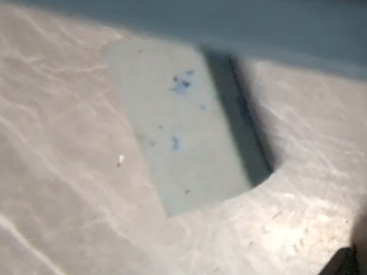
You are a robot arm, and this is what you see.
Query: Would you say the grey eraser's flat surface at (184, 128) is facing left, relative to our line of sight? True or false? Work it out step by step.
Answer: Normal (right, down, forward): x=-0.64, y=0.23, z=-0.74
Result: true
